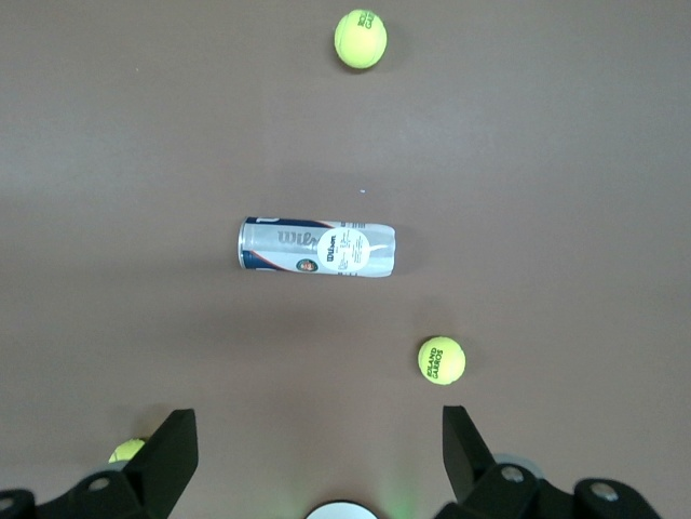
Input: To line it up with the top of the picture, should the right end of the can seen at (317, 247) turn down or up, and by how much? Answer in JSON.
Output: {"turn": "up", "degrees": 3}
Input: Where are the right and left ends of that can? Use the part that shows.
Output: (395, 252) and (238, 243)
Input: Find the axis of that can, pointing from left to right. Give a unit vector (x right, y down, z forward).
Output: [1.00, 0.06, -0.01]
